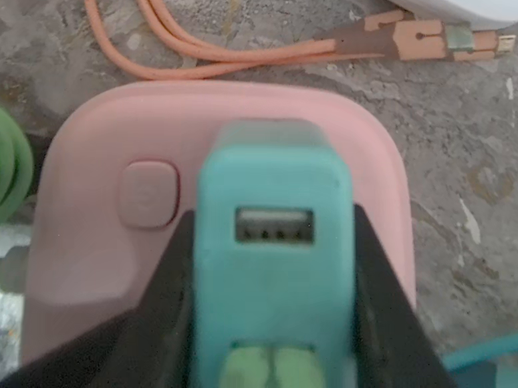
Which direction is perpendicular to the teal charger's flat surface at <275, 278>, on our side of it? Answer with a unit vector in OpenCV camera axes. x=-0.03, y=0.26, z=-0.97
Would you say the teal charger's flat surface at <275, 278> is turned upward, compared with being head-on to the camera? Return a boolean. False
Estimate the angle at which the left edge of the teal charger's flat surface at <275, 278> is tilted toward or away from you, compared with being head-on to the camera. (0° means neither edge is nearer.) 0 degrees
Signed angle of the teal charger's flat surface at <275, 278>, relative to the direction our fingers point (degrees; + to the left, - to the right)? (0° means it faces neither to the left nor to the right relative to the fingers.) 3
